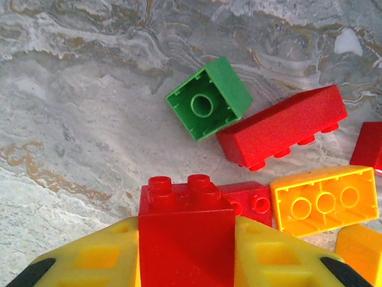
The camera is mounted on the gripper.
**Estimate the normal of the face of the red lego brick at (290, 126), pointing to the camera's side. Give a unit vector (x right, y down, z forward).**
(0.17, 0.06, -0.98)

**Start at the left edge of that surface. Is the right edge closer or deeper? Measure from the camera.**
deeper

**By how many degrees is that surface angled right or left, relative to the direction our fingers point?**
right by 9 deg

